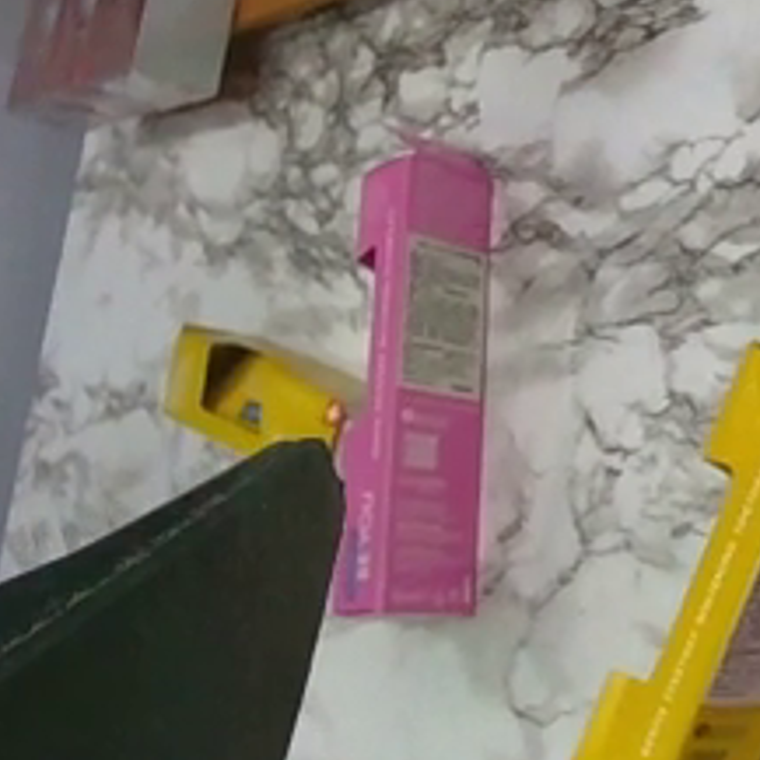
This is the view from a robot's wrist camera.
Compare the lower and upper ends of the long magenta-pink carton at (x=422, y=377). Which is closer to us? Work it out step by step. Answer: Ends: upper (x=435, y=145); lower (x=411, y=614)
Axis, lower to upper (right, down, forward): (0.05, -0.98, 0.21)
Result: lower
